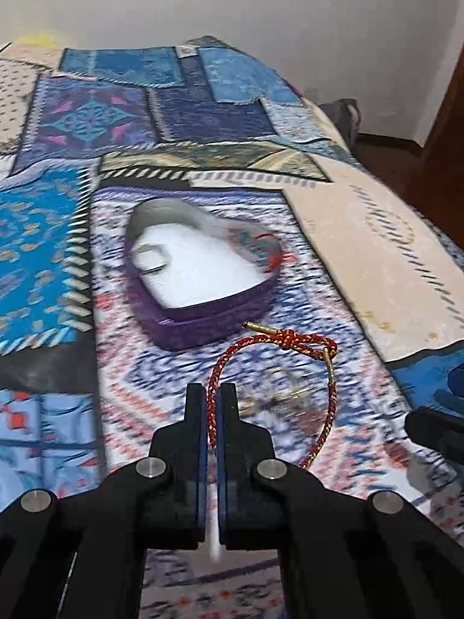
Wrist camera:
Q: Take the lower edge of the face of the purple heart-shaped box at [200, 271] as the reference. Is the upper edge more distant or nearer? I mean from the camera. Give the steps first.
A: Normal (right, down, forward): (0.28, -0.68, -0.68)
Result: more distant
